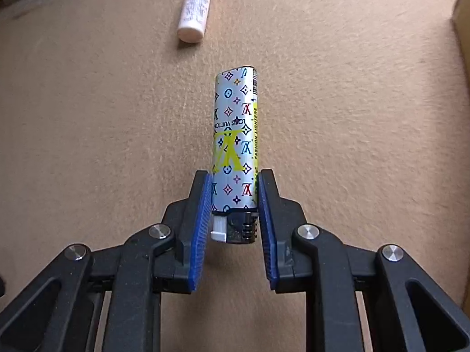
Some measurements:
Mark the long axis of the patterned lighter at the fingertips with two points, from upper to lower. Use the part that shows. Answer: (236,65) and (232,244)
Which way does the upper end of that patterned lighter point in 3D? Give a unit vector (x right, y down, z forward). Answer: x=0.02, y=-0.98, z=0.19
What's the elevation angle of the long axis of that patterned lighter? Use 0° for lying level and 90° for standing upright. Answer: 2 degrees
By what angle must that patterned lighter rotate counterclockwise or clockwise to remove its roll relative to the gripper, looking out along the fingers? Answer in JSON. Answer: {"turn": "CCW", "degrees": 1}
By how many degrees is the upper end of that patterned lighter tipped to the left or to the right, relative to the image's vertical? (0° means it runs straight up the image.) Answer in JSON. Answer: {"direction": "right", "degrees": 1}
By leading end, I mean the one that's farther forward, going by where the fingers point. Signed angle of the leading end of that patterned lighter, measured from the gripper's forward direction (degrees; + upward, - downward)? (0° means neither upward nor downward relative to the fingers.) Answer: 50
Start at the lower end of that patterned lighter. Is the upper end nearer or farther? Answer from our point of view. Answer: farther
